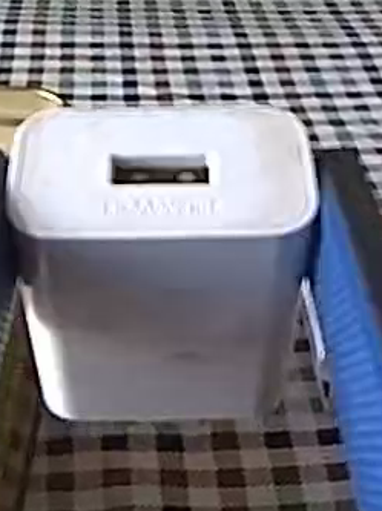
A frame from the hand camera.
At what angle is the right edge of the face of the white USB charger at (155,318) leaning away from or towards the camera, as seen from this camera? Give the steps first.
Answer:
Normal (right, down, forward): x=0.03, y=0.79, z=-0.61
Result: Away by 1°.
